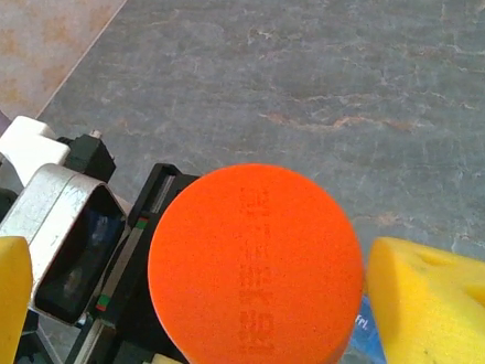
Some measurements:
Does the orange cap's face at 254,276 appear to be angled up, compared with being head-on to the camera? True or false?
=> True
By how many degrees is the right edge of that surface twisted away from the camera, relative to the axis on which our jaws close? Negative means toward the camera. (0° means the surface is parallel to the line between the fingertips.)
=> -6
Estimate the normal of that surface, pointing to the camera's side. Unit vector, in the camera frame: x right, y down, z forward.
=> (-0.01, -0.39, -0.92)
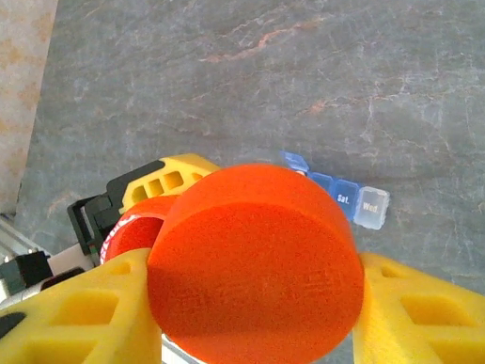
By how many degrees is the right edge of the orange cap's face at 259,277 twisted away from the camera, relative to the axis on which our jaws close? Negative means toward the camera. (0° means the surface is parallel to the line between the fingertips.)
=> -2
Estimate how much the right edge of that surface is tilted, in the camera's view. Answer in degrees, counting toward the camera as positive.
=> 2
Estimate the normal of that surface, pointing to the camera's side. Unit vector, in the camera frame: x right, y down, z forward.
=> (-0.08, 0.40, -0.92)
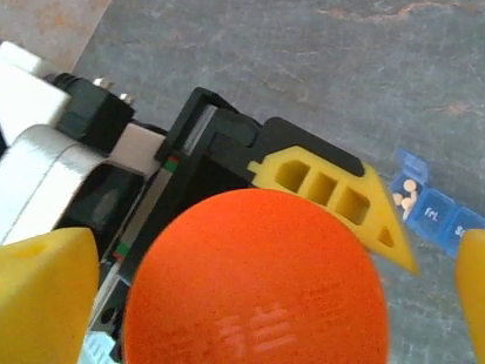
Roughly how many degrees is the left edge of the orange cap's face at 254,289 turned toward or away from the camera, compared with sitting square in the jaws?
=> Away by 4°
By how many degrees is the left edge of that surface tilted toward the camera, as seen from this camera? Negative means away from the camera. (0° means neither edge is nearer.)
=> -7
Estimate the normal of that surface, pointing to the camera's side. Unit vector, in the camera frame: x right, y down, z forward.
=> (-0.15, -0.20, -0.97)
